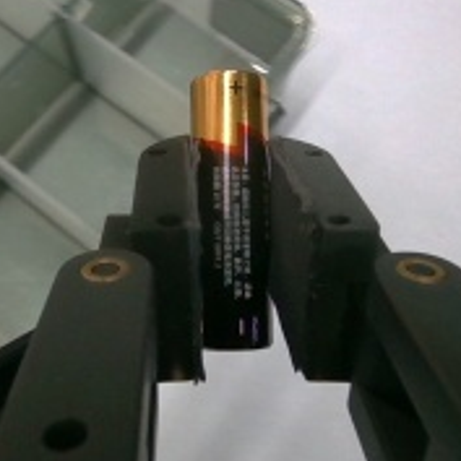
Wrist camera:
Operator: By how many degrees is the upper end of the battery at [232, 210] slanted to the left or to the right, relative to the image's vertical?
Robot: 2 degrees to the left
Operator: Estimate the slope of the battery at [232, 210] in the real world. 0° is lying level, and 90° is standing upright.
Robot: 12 degrees
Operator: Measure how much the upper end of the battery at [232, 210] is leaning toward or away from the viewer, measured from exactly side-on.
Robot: 6 degrees away from the viewer
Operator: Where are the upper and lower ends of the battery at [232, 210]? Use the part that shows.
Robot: [228, 70] and [236, 348]
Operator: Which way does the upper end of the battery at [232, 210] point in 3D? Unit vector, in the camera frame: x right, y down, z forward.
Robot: [-0.03, -1.00, 0.06]
